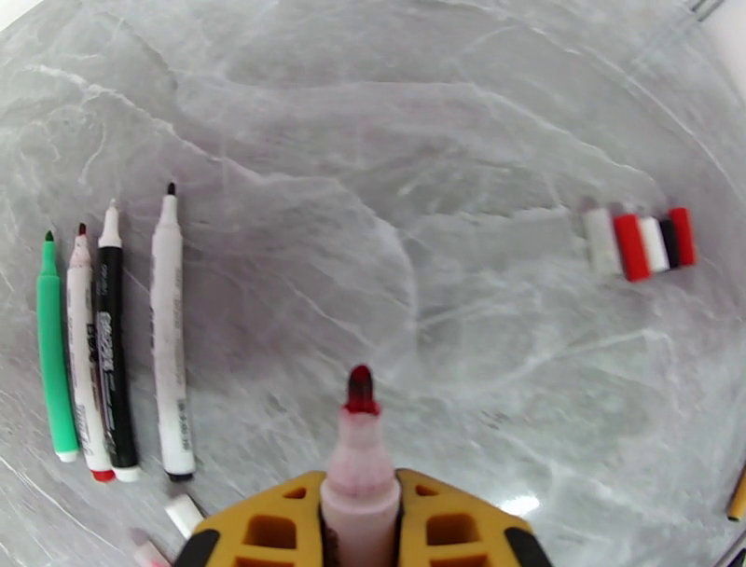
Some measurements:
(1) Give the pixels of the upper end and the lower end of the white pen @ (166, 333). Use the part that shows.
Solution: (171, 183) and (183, 481)
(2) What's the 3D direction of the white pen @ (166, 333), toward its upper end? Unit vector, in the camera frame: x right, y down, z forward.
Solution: (-0.08, -0.99, 0.15)
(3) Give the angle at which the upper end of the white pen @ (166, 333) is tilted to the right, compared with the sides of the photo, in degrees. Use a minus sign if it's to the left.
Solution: -2
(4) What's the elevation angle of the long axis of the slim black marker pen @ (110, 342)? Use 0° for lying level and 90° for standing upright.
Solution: 1°
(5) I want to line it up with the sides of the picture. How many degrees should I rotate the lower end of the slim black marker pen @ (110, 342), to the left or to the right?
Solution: turn it left by 3°
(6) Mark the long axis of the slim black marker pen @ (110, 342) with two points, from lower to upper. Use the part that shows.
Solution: (129, 481) and (114, 201)
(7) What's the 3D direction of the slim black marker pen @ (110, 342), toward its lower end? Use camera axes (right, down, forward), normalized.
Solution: (0.08, 0.99, -0.13)
